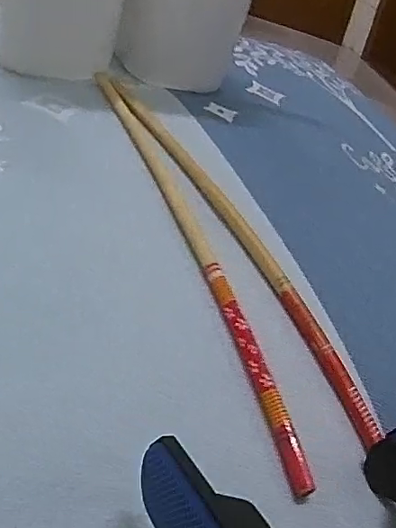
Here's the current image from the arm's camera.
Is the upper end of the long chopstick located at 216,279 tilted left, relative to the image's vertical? Yes.
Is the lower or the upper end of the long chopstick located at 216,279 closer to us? Lower.
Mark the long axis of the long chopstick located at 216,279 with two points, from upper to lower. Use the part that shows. 98,73 and 305,497
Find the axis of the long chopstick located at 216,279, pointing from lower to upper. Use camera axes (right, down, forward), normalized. [-0.36, -0.71, 0.60]
